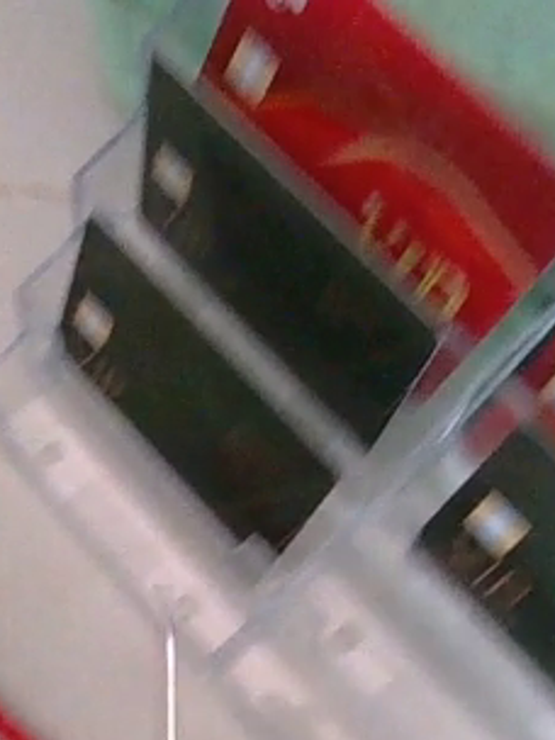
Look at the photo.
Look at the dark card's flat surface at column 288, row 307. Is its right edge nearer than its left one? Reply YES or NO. YES
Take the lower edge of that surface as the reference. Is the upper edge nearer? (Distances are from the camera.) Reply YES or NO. YES
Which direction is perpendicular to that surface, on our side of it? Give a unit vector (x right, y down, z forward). x=-0.63, y=0.48, z=-0.61
